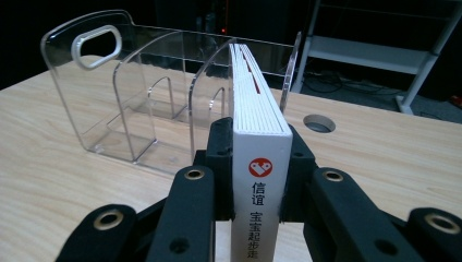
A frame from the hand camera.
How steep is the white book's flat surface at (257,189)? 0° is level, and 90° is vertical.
77 deg
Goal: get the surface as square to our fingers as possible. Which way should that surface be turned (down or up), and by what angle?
Turn it up by 8 deg
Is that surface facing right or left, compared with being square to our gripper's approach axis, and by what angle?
0 deg
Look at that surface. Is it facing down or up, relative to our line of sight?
Down
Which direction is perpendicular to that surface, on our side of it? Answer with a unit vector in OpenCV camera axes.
[0.01, 0.44, -0.90]
